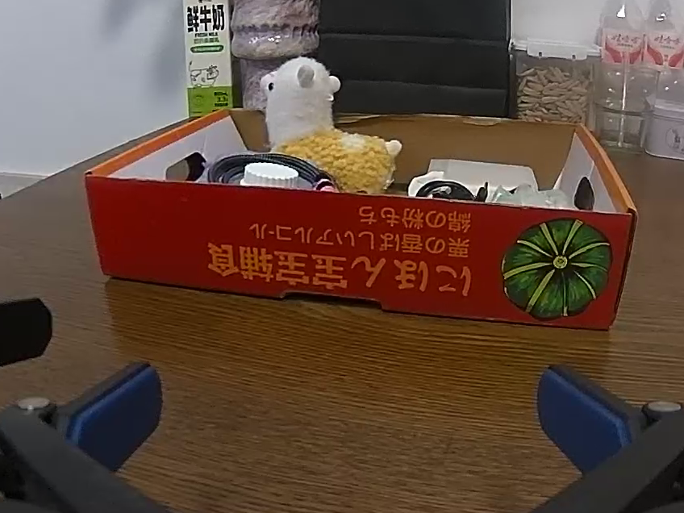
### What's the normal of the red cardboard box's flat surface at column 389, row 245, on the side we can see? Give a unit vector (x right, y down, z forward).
[-0.24, 0.45, -0.86]

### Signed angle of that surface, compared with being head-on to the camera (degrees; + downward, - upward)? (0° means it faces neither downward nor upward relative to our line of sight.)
26

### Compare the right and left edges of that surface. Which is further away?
the left edge

